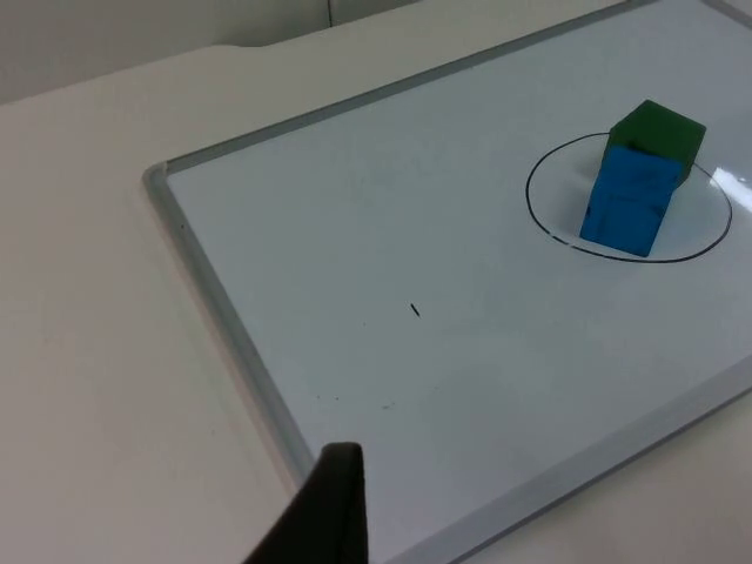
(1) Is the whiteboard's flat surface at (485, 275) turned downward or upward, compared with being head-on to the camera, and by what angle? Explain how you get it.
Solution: Normal (right, down, forward): (-0.04, -0.66, -0.75)
Result: 42° upward.
